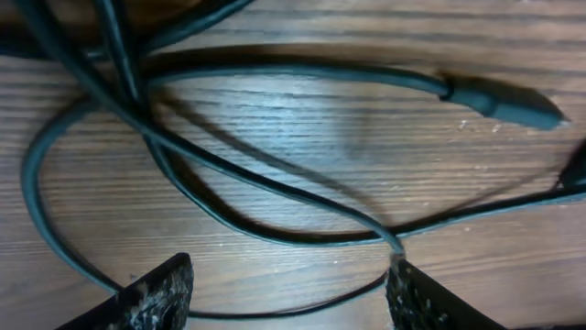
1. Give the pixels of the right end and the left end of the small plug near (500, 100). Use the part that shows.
(569, 121) and (443, 82)
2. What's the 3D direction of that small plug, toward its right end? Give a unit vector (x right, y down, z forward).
[0.96, 0.24, 0.12]
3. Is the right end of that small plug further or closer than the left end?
Further.
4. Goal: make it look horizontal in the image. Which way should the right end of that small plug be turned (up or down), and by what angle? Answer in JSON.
{"turn": "up", "degrees": 17}
